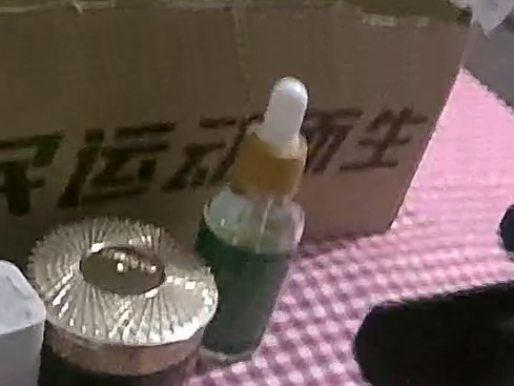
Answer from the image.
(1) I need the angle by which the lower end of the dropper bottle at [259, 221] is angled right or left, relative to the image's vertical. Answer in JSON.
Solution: {"direction": "left", "degrees": 10}
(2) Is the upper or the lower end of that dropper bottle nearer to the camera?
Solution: Upper.
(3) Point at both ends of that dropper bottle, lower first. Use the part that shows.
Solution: [230, 366] and [282, 76]
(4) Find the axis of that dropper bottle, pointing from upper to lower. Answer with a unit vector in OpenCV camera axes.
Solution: x=-0.17, y=0.93, z=0.33
